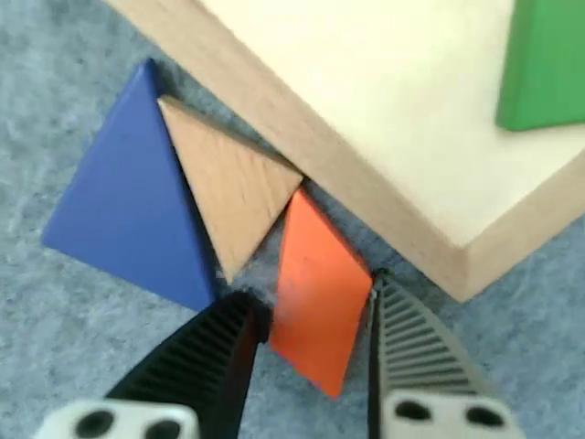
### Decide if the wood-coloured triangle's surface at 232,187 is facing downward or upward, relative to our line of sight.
downward

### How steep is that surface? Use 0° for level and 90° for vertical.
2 degrees

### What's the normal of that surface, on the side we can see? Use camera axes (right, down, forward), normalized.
(0.07, 0.52, -0.85)

